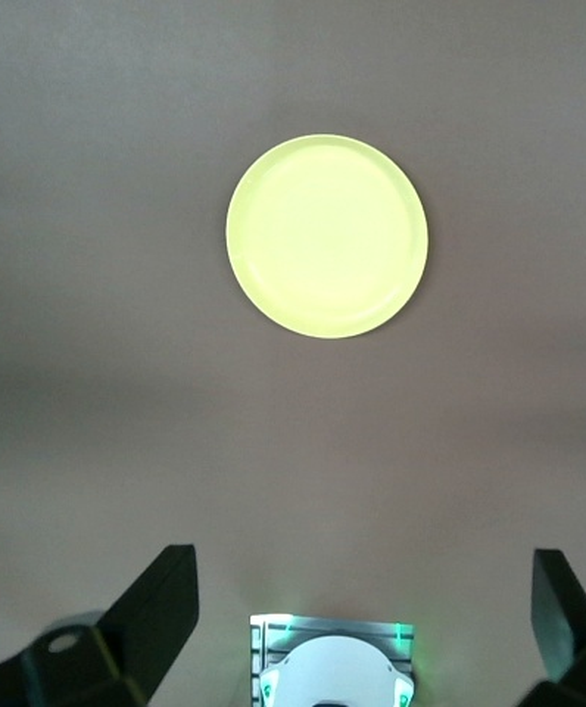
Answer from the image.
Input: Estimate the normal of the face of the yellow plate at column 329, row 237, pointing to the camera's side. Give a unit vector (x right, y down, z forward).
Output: (-0.18, 0.31, -0.93)
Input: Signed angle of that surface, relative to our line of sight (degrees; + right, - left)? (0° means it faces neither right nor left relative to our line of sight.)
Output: -7
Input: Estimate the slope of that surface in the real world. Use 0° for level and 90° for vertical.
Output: 1°.
